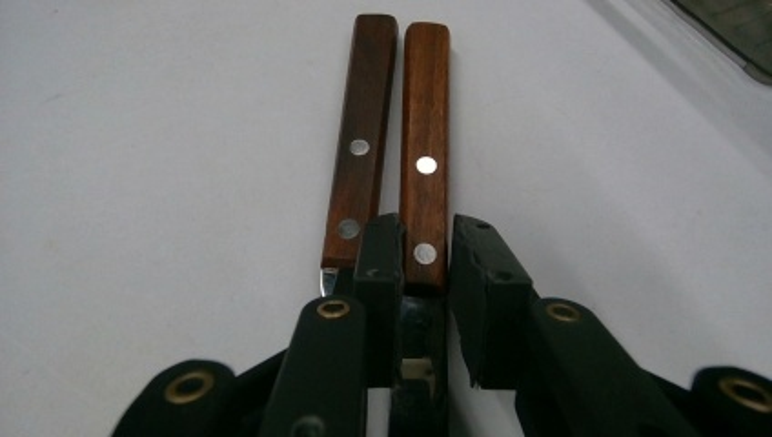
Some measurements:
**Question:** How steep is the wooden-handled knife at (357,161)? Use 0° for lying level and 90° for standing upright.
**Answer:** 2 deg.

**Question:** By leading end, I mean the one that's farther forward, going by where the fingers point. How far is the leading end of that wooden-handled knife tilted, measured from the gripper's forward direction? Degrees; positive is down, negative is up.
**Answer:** -47

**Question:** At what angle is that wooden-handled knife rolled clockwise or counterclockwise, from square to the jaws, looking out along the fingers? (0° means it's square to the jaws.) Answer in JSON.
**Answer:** {"direction": "clockwise", "degrees": 7}

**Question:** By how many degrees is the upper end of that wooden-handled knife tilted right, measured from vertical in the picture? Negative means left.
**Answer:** 8

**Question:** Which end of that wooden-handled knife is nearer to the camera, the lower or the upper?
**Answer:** The lower end.

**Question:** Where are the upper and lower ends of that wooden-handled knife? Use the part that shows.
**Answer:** (378,13) and (338,296)

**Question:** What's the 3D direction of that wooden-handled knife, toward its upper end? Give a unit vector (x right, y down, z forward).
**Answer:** [0.09, -0.90, 0.42]

